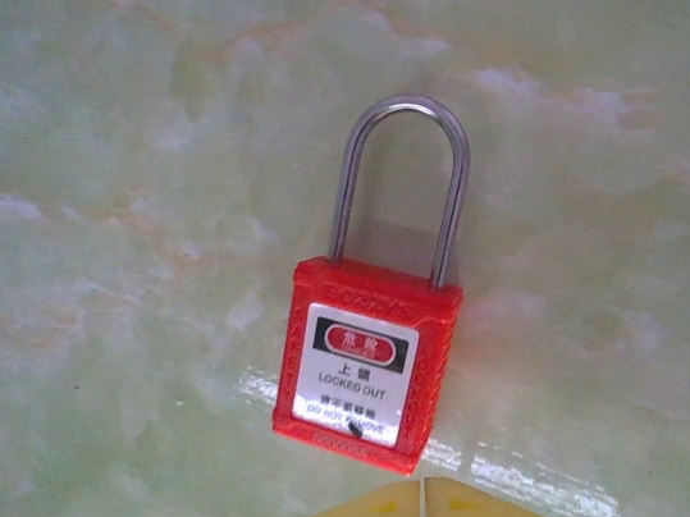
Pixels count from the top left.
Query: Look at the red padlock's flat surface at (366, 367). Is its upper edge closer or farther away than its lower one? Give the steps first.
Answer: Normal (right, down, forward): x=-0.34, y=0.11, z=-0.93
Result: Closer.
